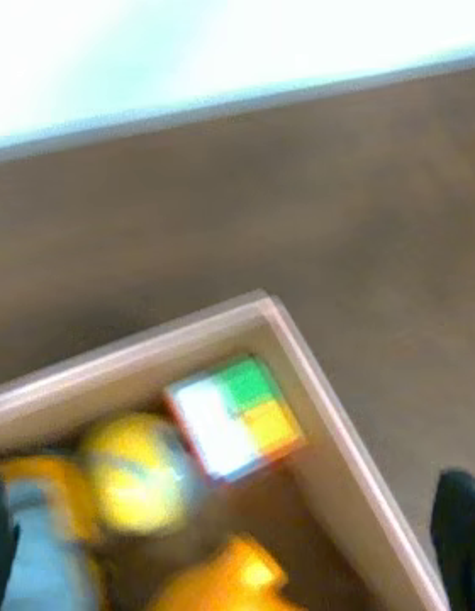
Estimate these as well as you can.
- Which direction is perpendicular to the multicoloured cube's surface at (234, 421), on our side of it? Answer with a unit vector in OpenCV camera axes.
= [0.11, -0.45, -0.88]
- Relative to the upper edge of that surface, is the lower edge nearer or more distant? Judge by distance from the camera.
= Nearer
